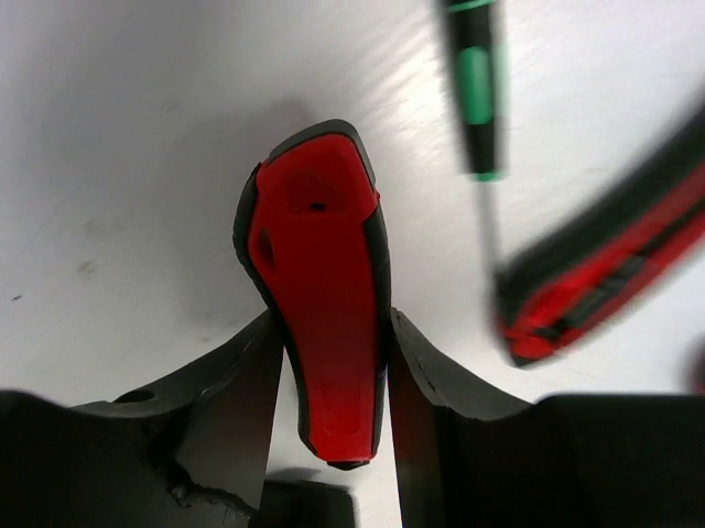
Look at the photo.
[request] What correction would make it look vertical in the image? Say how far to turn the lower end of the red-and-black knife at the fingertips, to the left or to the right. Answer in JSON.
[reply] {"turn": "left", "degrees": 8}
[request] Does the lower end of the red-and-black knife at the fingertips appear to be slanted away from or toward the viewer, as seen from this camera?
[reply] away
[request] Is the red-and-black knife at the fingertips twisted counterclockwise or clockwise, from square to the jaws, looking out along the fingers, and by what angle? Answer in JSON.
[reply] {"direction": "CCW", "degrees": 5}
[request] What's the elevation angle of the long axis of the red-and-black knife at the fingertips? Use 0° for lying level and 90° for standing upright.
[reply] 8°
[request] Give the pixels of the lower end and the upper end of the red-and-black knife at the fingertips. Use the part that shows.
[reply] 351,469 and 301,123
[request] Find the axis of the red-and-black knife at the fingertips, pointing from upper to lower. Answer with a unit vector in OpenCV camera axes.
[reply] x=0.07, y=0.80, z=0.60
